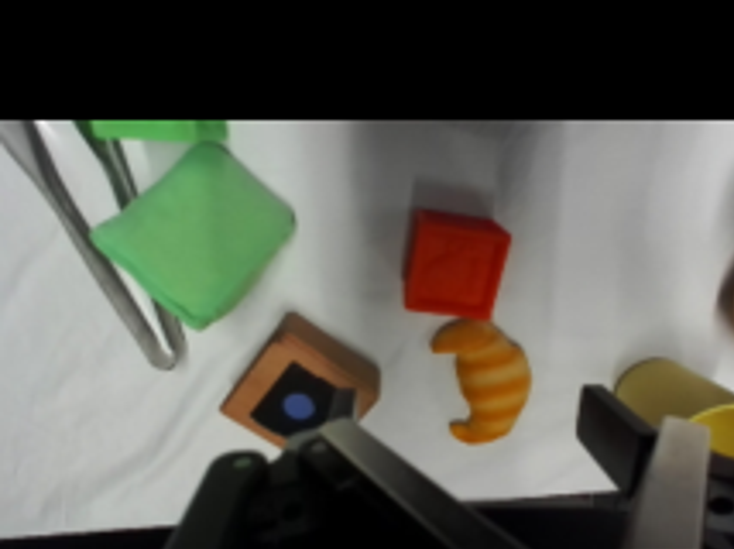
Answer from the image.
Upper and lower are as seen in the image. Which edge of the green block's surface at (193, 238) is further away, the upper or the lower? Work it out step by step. Normal (right, down, forward): x=0.32, y=-0.29, z=-0.90
Result: upper
